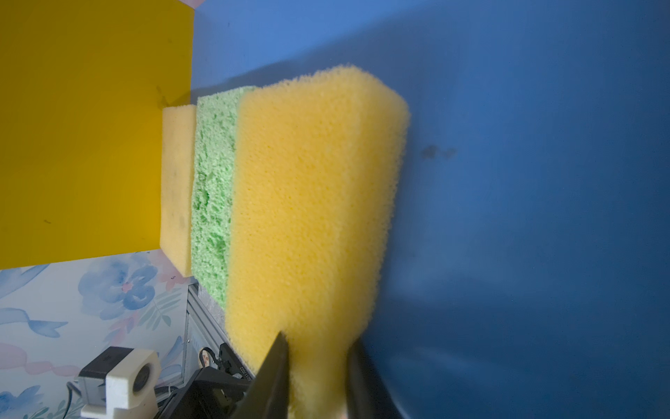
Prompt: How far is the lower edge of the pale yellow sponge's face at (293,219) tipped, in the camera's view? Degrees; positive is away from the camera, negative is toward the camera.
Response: 3

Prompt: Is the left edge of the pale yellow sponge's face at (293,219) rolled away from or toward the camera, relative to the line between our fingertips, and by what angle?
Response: Away by 39°.

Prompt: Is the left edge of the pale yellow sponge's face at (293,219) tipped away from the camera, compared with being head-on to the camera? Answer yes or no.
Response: Yes.

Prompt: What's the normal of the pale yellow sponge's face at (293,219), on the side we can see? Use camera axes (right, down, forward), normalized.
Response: (-0.57, 0.01, -0.82)

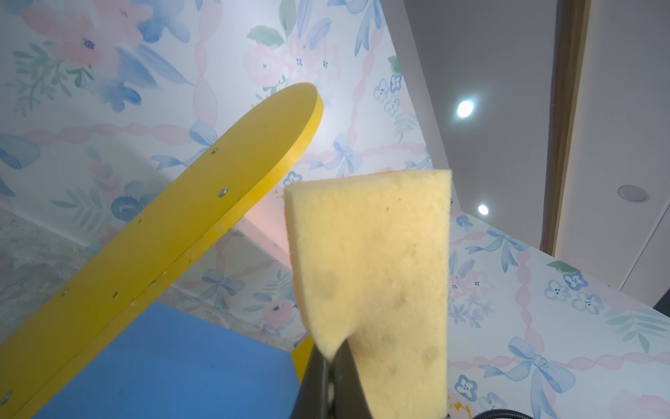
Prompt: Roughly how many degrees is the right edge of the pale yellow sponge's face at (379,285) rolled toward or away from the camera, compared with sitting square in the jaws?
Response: Away by 17°.

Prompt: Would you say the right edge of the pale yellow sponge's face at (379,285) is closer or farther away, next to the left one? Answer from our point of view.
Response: Farther away.

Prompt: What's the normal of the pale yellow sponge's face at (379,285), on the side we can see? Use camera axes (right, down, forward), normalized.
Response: (0.32, 0.13, -0.94)

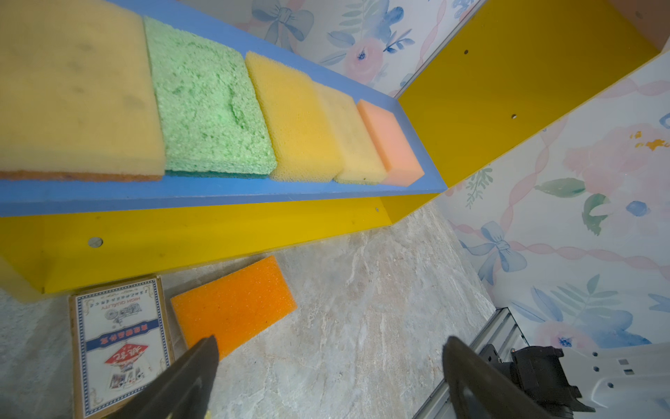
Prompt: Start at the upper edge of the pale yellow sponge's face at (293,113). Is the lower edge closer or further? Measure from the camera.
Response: Closer.

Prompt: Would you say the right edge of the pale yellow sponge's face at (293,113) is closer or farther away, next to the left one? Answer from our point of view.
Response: Farther away.

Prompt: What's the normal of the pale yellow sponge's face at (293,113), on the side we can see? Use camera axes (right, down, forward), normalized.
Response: (0.57, -0.46, -0.68)

